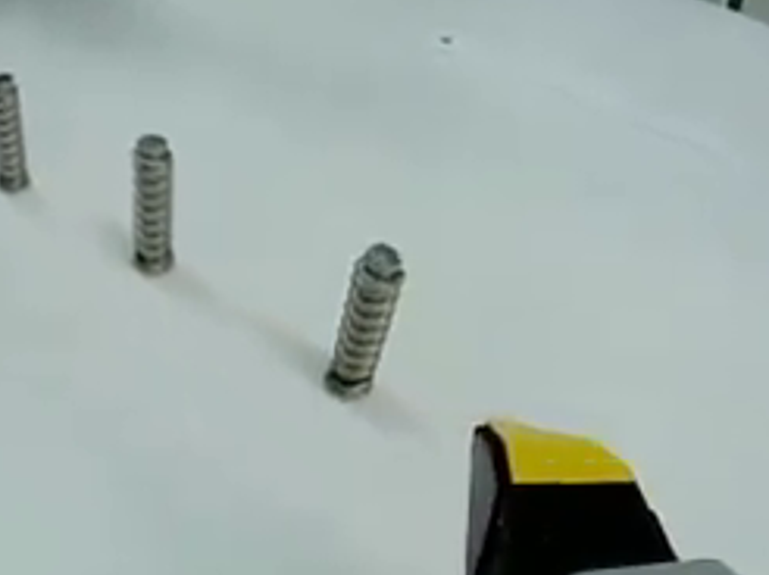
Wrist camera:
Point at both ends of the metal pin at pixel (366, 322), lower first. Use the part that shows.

(343, 398) and (385, 245)

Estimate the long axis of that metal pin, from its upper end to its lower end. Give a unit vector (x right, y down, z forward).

[-0.19, 0.75, 0.64]

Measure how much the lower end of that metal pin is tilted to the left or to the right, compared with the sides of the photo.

left by 15 degrees

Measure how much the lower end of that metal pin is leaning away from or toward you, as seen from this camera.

away by 44 degrees

